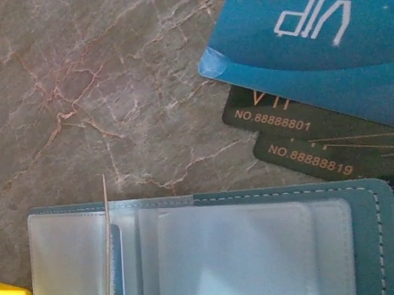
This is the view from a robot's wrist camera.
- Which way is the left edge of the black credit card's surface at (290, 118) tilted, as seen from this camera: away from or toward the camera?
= Away.
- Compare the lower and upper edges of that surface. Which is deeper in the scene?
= Upper.
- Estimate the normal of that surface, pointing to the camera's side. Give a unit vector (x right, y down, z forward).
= [-0.43, -0.14, -0.89]
